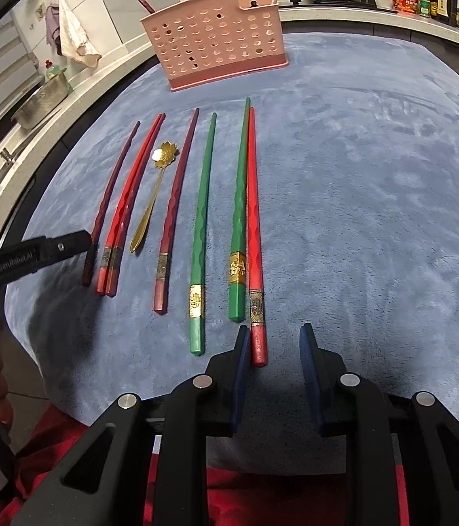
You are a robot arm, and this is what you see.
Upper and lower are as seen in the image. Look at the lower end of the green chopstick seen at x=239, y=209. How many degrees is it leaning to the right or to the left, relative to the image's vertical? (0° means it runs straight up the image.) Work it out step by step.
Ends: lower x=236, y=322; upper x=247, y=97
Result: 3° left
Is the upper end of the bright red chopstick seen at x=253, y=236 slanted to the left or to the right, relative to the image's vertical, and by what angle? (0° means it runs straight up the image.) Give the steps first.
Ends: upper x=251, y=107; lower x=260, y=366
Result: 2° left
